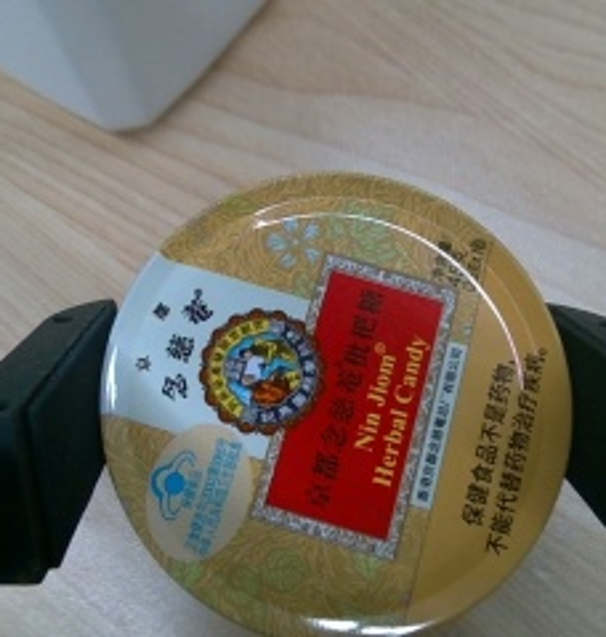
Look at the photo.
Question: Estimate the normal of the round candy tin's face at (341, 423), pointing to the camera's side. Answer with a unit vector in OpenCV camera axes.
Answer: x=0.03, y=-0.13, z=-0.99

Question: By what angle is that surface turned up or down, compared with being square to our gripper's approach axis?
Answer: 26° up

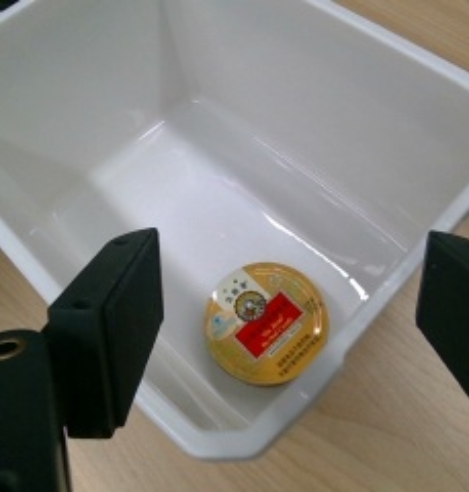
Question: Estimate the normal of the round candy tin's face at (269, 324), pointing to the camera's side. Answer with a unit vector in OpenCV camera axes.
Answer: x=-0.13, y=-0.40, z=-0.91

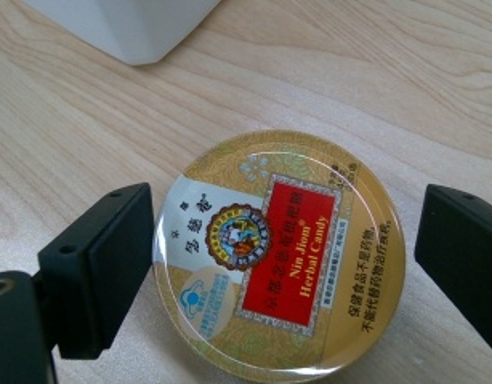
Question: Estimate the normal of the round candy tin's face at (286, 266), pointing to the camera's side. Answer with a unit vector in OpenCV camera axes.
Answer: x=-0.01, y=-0.27, z=-0.96

